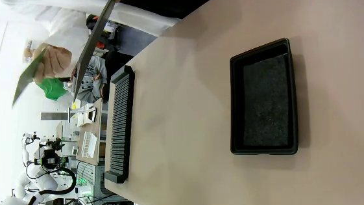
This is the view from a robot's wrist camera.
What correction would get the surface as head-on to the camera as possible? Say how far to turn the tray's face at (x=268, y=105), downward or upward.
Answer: Turn it 13 deg downward
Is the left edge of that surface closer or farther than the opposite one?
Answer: Farther
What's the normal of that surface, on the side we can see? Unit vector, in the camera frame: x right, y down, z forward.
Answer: (-0.81, -0.17, -0.56)
